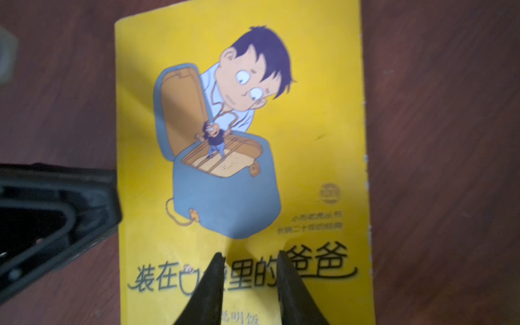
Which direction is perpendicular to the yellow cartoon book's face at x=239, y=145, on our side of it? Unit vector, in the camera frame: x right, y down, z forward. [-0.21, -0.03, -0.98]
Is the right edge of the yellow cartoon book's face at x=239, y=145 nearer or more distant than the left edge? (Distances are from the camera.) Nearer
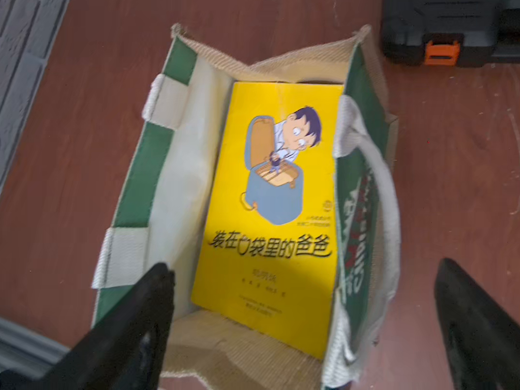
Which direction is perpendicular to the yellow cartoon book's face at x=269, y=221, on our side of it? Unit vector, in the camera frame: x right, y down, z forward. [-0.47, -0.08, -0.88]
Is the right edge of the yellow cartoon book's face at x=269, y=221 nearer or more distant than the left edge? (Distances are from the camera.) Nearer
